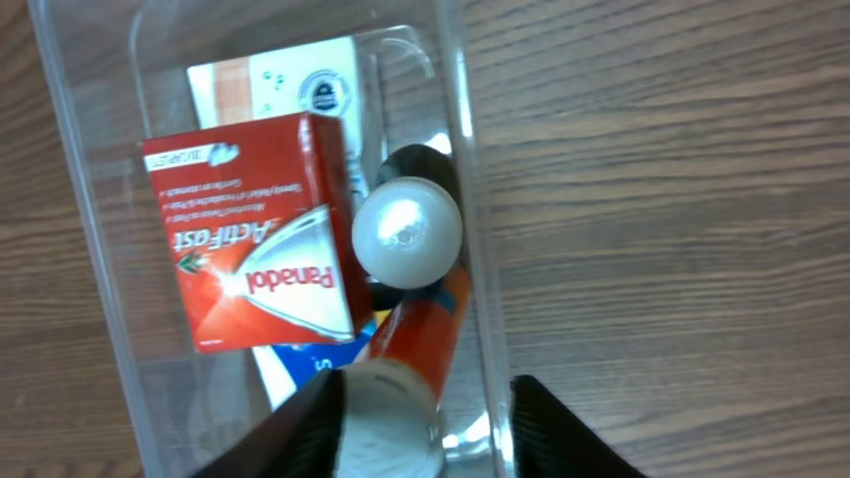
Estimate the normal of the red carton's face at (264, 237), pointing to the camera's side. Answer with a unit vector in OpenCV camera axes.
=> [-0.15, 0.25, -0.96]
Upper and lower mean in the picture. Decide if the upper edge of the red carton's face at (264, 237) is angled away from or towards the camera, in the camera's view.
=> Towards the camera
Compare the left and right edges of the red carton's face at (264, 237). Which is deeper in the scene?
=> The left edge
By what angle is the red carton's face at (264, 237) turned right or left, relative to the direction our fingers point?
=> Left by 8°
